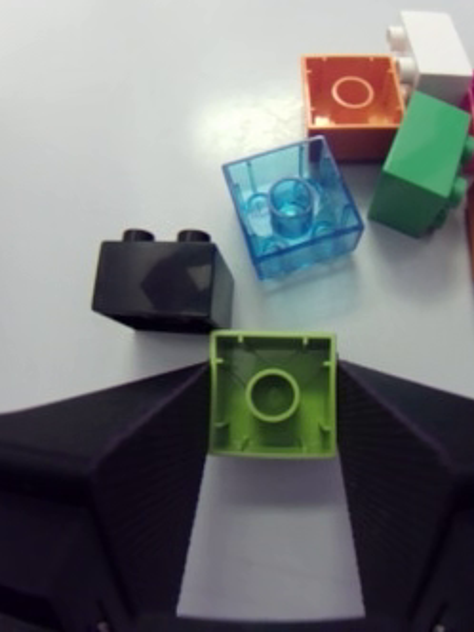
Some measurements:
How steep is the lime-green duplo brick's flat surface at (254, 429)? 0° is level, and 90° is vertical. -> 9 deg
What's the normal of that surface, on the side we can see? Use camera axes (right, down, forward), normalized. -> [-0.11, -0.03, -0.99]
